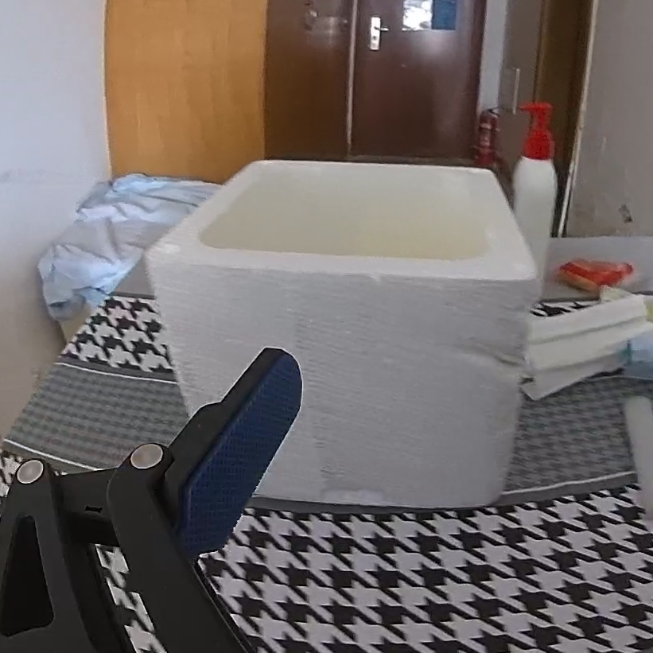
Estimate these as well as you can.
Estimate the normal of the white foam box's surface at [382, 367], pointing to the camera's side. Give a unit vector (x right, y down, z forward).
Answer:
(-0.18, 0.55, -0.81)
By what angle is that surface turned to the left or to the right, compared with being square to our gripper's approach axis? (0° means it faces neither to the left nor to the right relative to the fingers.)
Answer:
8° right.
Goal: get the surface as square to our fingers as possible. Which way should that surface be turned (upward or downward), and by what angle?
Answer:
Turn it 5° up.
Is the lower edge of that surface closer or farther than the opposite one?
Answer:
Farther.
